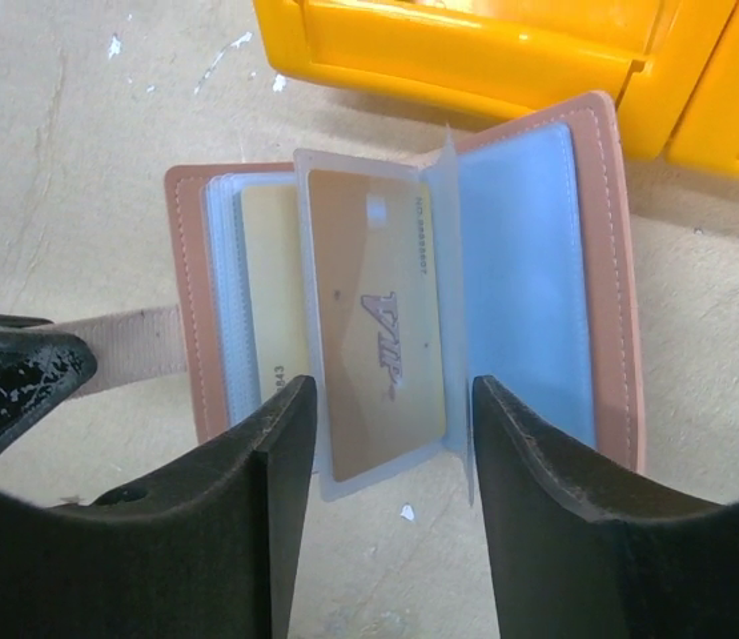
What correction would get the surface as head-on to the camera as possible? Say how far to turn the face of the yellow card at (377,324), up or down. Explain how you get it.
Normal (right, down, forward): x=0.63, y=0.03, z=-0.77
Result: Turn it 3 deg up
